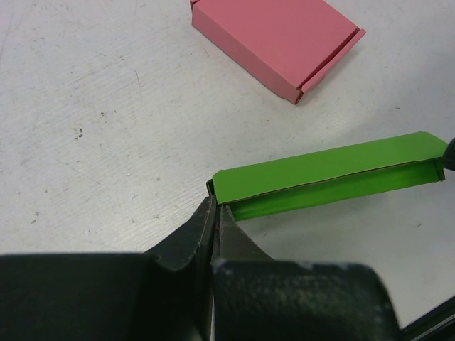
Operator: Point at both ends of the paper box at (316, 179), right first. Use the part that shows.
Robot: (449, 153) and (210, 200)
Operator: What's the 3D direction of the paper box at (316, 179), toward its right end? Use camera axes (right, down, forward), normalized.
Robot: (0.98, -0.19, 0.03)
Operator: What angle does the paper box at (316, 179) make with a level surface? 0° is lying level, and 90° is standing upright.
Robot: 0°.
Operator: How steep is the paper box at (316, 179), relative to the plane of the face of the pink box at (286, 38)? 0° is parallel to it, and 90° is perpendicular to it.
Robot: 0°.
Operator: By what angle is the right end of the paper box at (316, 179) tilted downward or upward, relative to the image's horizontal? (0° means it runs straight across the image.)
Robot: Up by 11°.
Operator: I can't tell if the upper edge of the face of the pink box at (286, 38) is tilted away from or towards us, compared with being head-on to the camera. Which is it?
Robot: Away.
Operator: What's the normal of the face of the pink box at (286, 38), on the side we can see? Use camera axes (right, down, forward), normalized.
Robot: (-0.02, -0.20, -0.98)
